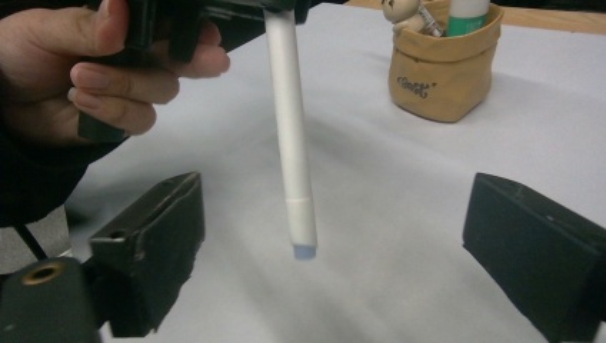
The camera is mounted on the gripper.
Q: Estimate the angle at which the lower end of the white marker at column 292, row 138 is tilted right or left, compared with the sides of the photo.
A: 6° right.
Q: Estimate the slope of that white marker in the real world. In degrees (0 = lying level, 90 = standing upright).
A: 46°.
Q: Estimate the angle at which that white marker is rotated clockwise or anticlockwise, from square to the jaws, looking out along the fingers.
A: 6° anticlockwise.
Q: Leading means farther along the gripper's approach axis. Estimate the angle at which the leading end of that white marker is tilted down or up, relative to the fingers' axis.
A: 72° up.
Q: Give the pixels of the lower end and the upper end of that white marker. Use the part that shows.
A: column 304, row 258 and column 280, row 9
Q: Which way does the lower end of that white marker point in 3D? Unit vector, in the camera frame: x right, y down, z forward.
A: [0.10, 1.00, 0.00]
